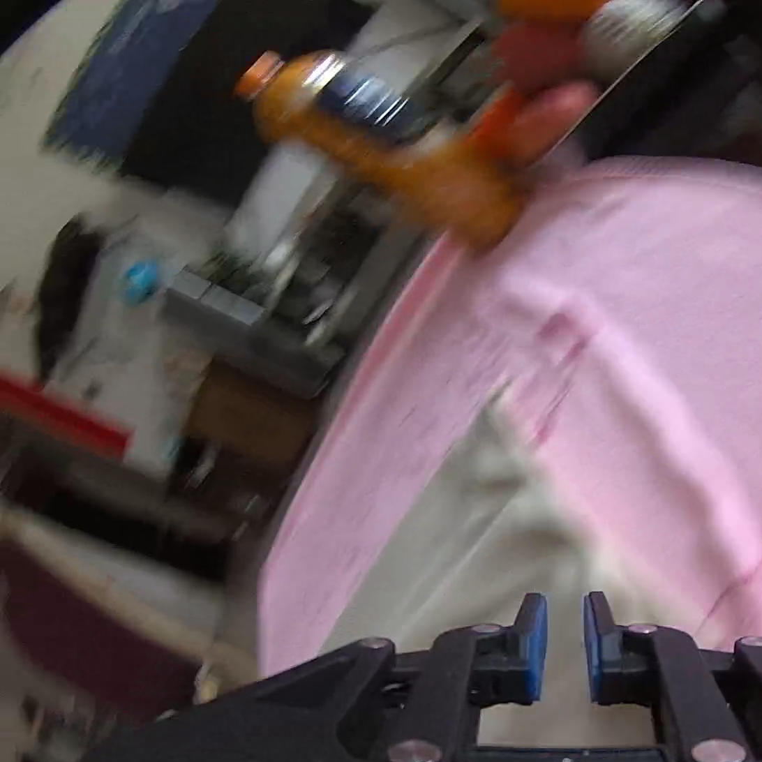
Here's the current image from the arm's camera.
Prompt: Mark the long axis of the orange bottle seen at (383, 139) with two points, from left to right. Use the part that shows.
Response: (252, 63) and (510, 228)

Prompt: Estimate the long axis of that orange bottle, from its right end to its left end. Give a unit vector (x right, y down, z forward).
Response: x=-0.86, y=-0.45, z=-0.26

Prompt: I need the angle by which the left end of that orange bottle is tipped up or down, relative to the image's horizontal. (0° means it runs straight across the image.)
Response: Up by 33°

